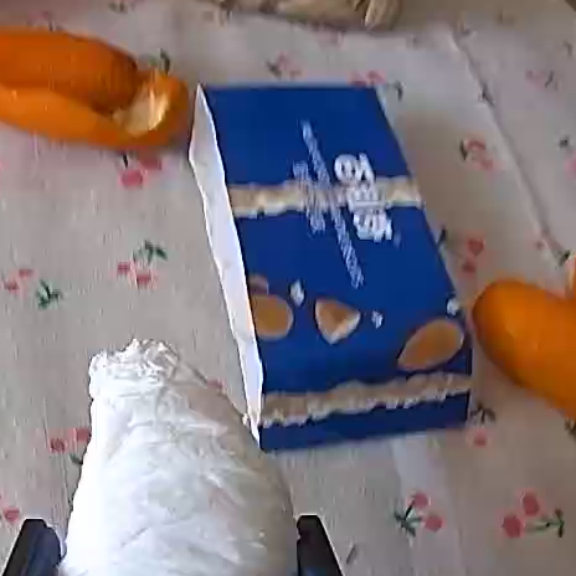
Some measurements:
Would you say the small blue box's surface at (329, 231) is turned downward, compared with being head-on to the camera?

No.

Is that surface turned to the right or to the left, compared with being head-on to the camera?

To the right.

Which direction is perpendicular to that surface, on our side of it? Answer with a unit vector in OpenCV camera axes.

(0.20, -0.53, -0.82)

